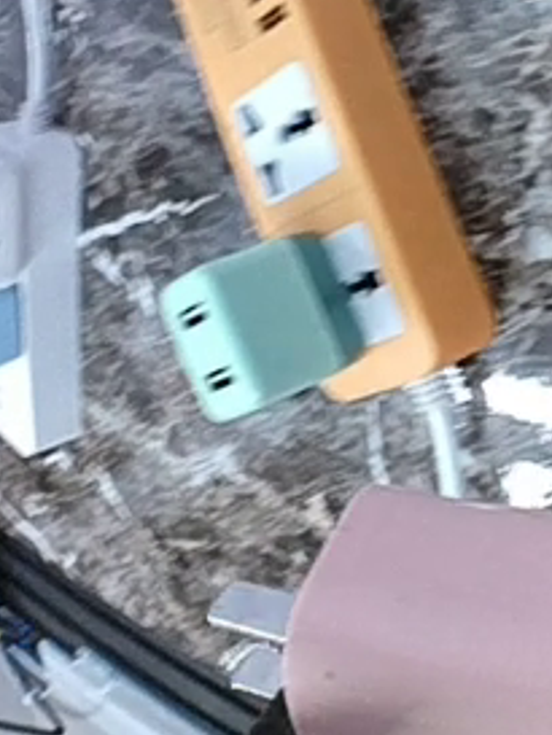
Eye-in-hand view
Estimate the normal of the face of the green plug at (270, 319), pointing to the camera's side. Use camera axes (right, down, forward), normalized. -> x=0.56, y=-0.24, z=-0.79
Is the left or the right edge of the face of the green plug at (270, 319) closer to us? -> the left edge
